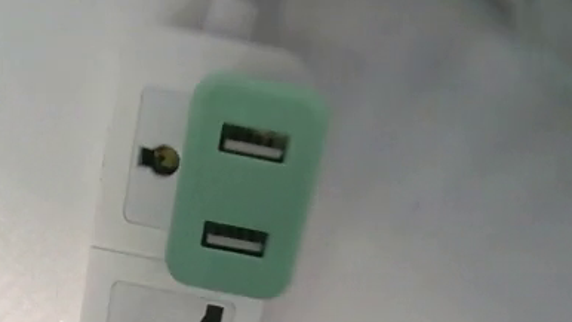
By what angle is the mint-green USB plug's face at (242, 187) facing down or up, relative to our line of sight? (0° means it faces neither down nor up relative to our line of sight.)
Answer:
down by 4°
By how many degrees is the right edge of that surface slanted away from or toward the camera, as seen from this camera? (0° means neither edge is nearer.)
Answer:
away by 1°
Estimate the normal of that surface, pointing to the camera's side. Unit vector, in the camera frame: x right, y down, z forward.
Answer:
(0.09, 0.03, -1.00)
